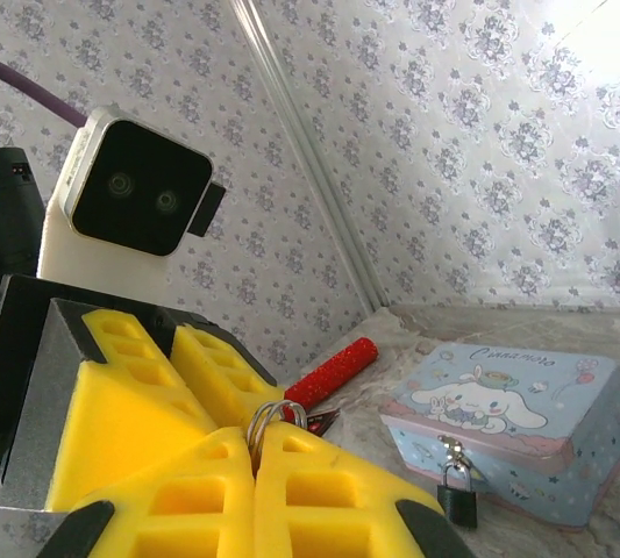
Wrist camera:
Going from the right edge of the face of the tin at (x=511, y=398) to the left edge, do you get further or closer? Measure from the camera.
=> further
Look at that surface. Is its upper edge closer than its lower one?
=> no
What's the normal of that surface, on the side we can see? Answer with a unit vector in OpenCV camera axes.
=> (-0.42, -0.86, -0.27)
